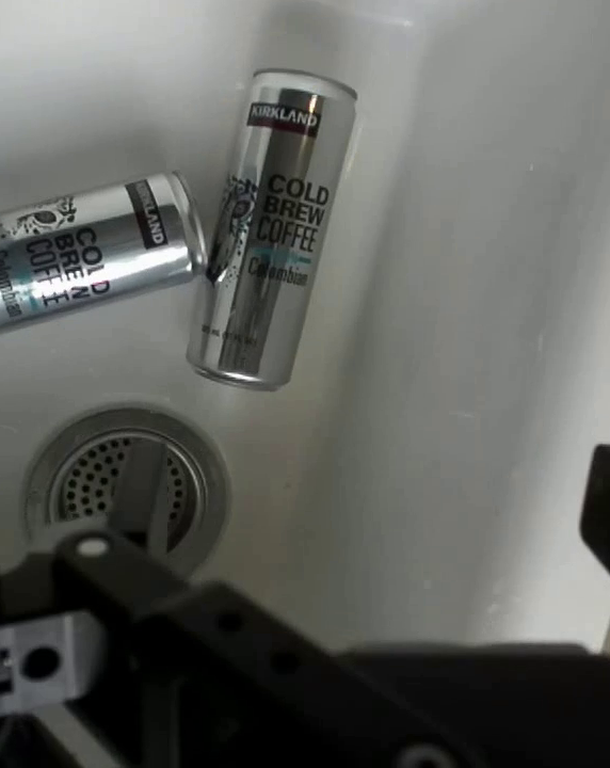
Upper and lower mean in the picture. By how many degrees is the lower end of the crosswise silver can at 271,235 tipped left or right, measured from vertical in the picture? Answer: left by 14°
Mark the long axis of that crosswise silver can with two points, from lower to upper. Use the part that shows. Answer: 235,384 and 310,74
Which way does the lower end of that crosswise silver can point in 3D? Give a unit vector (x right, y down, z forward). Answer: x=-0.25, y=0.95, z=0.18
